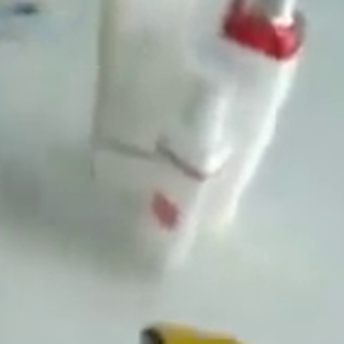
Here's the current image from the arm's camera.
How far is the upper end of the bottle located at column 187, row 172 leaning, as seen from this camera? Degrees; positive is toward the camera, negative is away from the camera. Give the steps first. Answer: Ends: upper column 213, row 77; lower column 154, row 265
Axis, lower to upper (right, down, forward): x=0.23, y=-0.76, z=-0.61
Result: 38
